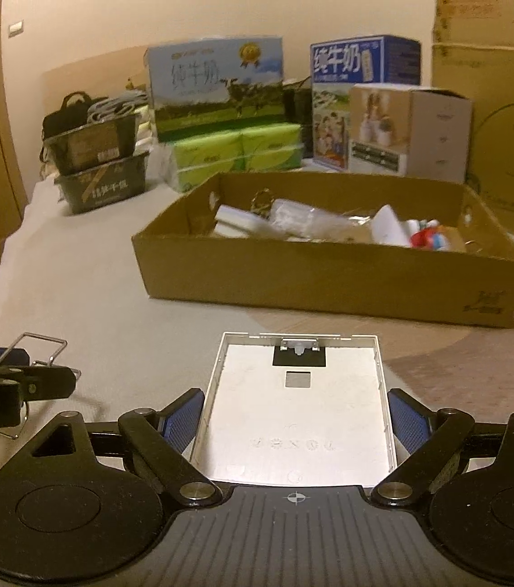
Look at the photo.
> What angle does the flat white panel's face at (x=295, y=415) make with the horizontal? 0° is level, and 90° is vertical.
4°
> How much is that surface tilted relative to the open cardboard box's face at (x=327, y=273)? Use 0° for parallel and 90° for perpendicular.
87°
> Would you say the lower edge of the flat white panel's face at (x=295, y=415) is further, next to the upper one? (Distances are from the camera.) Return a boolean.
false
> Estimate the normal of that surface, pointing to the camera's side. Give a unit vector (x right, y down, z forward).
(-0.09, -0.78, -0.62)
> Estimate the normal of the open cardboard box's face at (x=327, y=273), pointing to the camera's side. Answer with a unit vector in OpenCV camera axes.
(-0.26, 0.58, -0.78)
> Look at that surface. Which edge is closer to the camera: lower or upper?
upper
